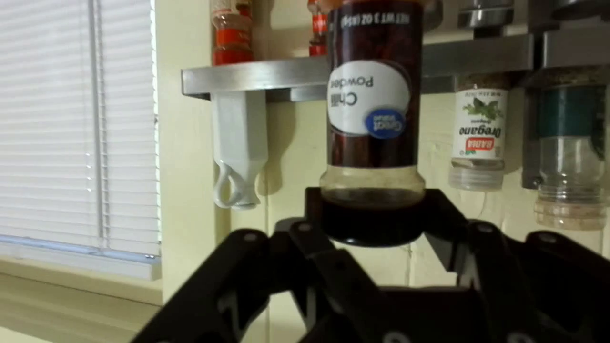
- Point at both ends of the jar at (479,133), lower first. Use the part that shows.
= (477,190) and (482,74)
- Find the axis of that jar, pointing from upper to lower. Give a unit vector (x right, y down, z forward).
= x=0.01, y=0.99, z=0.11
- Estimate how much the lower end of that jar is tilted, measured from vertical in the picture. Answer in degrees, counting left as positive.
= 3
